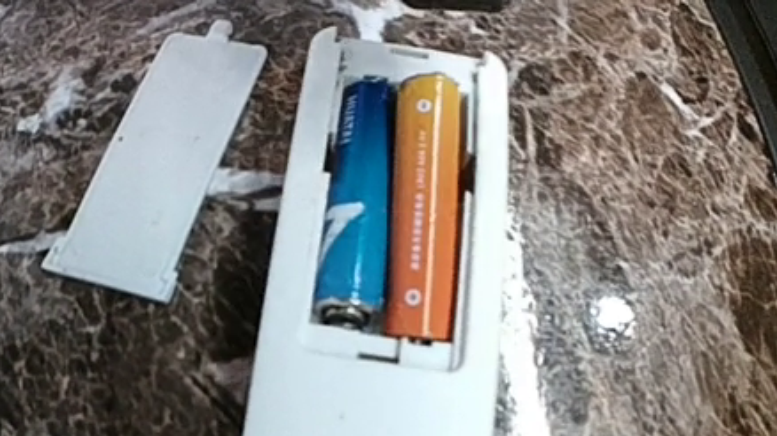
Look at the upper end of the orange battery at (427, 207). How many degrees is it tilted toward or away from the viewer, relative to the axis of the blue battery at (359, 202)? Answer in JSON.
{"direction": "toward", "degrees": 3}
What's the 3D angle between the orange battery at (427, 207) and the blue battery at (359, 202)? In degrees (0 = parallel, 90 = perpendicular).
3°
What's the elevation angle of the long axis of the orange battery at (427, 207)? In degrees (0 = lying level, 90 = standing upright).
3°
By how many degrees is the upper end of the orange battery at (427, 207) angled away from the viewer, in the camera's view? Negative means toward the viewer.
26
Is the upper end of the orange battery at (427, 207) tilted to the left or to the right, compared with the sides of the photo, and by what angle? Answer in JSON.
{"direction": "right", "degrees": 3}
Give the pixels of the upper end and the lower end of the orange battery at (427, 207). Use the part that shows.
(431, 74) and (418, 339)
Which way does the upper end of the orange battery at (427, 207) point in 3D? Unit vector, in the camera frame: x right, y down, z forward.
[0.07, -0.91, 0.40]
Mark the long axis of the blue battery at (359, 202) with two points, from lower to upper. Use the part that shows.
(349, 327) and (368, 77)
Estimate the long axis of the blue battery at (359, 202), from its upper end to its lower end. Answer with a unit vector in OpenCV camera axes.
[-0.06, 0.89, -0.44]
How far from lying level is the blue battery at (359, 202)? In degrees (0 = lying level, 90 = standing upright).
0°
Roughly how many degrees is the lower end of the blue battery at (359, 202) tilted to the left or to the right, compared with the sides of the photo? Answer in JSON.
{"direction": "left", "degrees": 4}
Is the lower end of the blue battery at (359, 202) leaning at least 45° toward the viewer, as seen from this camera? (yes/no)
No
